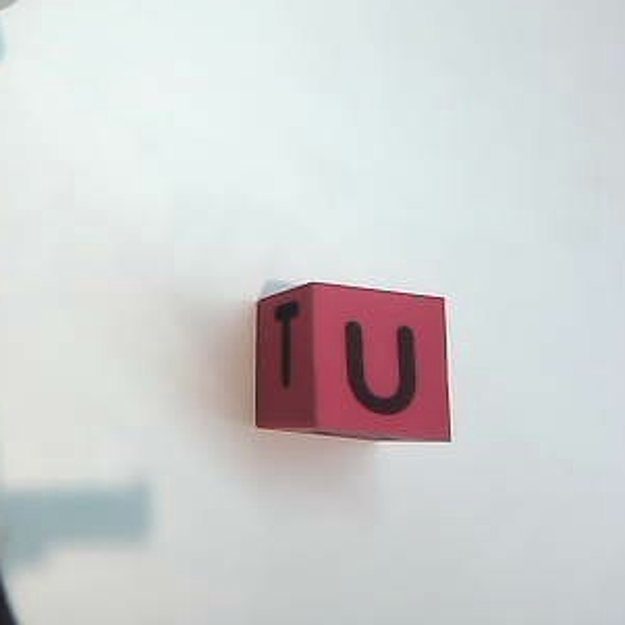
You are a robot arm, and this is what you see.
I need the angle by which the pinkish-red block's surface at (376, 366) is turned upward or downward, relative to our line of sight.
7 degrees upward

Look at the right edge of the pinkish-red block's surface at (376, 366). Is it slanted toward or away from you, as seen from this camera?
Away from me

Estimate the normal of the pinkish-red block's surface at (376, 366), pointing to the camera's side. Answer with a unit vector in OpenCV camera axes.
(0.45, -0.14, -0.88)

